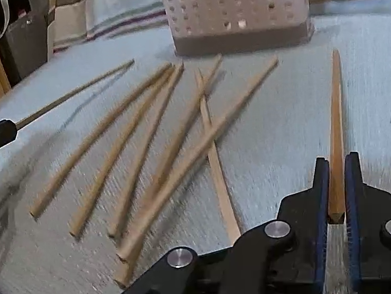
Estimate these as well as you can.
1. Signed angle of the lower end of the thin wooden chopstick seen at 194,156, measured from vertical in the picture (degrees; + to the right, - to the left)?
-39
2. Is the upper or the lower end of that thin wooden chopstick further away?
Upper
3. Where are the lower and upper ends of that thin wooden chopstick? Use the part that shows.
119,257 and 277,58
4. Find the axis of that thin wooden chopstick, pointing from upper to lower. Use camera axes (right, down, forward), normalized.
(-0.54, 0.63, -0.56)
